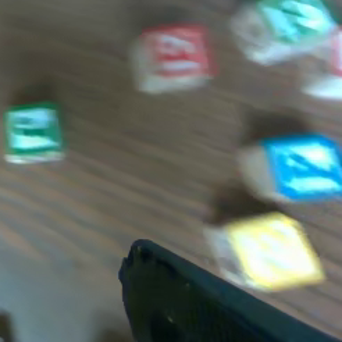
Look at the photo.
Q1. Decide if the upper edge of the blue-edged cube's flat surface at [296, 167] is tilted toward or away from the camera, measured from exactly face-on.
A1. Away

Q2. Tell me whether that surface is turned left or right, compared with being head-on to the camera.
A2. Right

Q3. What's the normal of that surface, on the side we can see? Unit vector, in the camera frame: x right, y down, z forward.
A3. [0.26, -0.13, -0.96]

